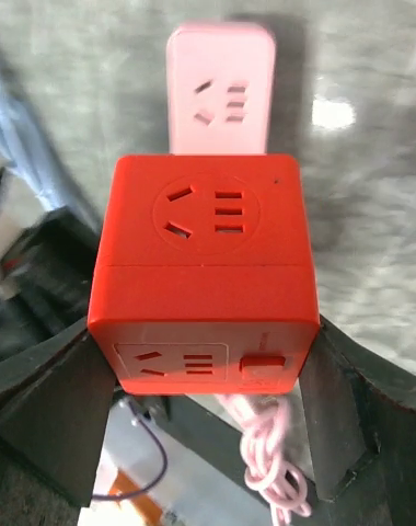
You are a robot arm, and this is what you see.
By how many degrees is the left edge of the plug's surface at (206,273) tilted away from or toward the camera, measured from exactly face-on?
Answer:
2° away from the camera
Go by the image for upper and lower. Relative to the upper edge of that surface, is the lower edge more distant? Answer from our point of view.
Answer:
No
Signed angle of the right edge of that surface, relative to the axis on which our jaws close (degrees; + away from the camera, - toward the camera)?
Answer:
0
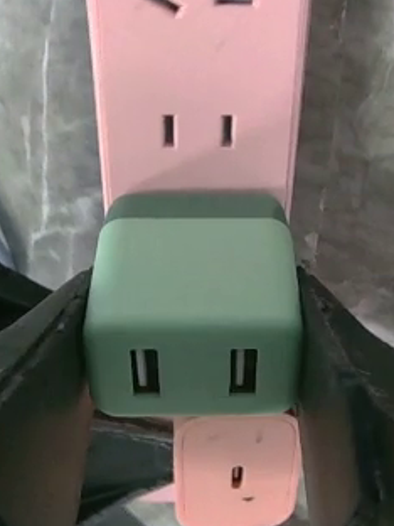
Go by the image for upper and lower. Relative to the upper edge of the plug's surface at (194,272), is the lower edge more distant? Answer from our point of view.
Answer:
No
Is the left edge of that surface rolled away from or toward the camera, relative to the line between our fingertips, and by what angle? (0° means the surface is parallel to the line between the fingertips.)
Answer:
0°
